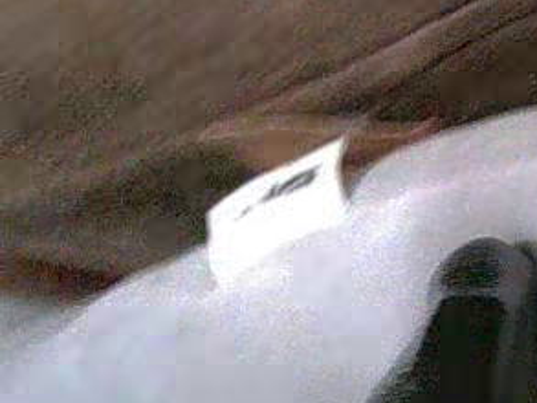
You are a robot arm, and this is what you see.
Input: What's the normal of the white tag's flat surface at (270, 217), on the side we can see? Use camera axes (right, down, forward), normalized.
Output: x=-0.75, y=-0.38, z=-0.53
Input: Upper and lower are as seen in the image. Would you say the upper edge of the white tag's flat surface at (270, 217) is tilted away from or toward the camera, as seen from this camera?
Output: away
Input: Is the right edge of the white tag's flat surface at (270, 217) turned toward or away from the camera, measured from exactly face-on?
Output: toward
